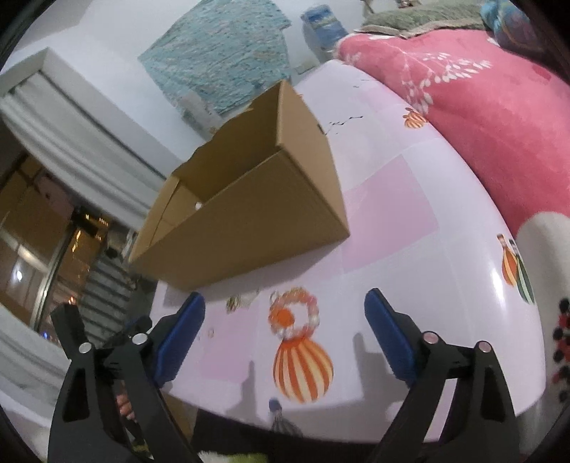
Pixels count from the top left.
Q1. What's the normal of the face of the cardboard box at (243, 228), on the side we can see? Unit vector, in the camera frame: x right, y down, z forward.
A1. [0.01, 0.81, -0.58]

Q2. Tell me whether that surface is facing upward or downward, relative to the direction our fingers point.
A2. Down

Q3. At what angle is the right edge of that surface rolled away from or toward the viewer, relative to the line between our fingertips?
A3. 0°

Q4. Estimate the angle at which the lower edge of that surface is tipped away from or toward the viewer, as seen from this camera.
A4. 54° away

